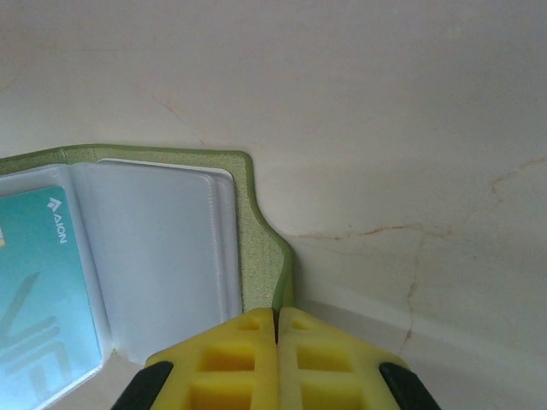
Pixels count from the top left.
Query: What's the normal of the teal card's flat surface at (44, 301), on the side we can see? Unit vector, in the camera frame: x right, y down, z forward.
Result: (0.88, 0.07, -0.47)
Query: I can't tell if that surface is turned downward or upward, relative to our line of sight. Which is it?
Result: Down.
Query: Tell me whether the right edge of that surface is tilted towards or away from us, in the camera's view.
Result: Away.
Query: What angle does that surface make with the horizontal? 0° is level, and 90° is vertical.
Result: 89 degrees.
